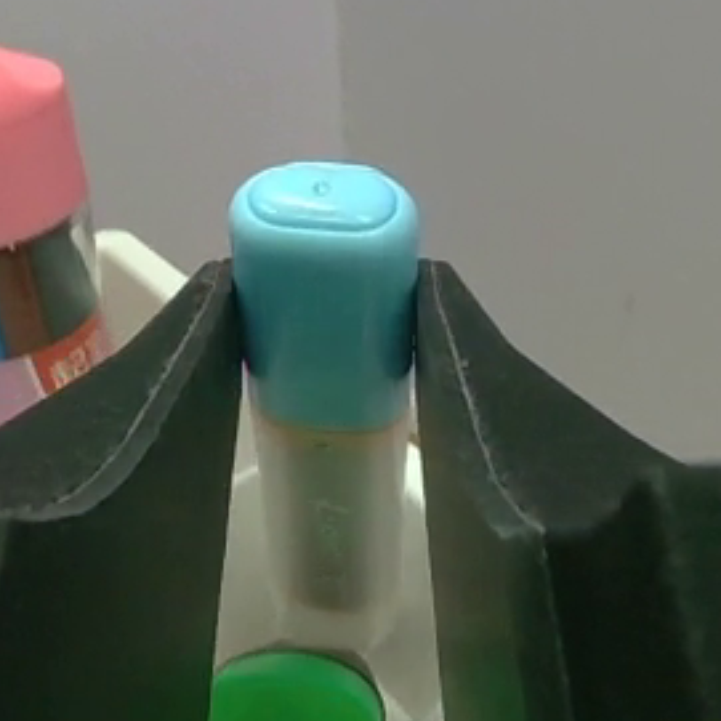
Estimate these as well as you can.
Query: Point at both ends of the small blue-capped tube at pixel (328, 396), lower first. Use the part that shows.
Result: (339, 651) and (319, 162)
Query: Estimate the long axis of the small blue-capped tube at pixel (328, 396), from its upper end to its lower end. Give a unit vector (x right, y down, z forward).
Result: (0.01, 0.74, 0.67)
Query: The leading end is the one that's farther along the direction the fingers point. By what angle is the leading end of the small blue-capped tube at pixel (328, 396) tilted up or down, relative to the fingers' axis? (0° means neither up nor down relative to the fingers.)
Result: 71° up
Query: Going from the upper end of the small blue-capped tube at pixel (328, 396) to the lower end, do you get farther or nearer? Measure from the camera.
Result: farther
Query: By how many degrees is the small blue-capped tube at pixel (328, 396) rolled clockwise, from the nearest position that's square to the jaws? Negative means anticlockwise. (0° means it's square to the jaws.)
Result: 0
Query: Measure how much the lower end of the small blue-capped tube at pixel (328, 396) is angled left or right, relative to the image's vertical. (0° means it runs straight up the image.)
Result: 2° right
